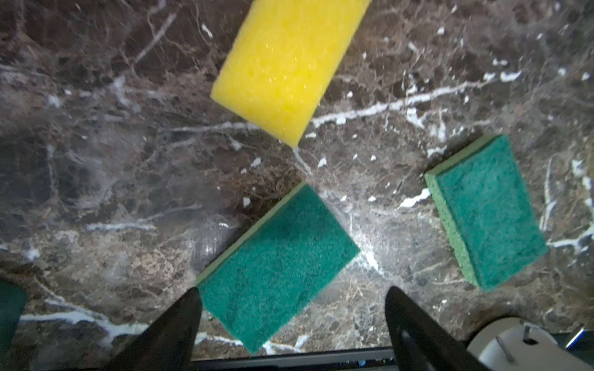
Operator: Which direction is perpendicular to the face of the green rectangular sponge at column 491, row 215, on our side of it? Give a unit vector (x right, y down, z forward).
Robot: (0.17, 0.14, -0.98)
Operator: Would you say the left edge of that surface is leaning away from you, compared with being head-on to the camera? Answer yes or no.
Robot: No
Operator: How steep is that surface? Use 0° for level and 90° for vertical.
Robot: 0 degrees
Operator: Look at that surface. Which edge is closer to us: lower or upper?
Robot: The upper edge
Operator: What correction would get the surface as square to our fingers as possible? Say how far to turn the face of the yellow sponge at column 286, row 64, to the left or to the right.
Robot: Turn it 9 degrees to the left
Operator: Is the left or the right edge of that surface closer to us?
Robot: The left edge
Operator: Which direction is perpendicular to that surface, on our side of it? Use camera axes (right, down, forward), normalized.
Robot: (0.19, 0.15, -0.97)
